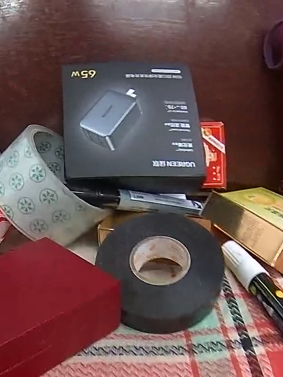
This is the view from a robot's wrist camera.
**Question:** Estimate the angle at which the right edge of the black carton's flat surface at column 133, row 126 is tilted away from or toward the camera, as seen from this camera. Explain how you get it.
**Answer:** Normal (right, down, forward): (0.07, -0.27, -0.96)
Result: 2 degrees away from the camera

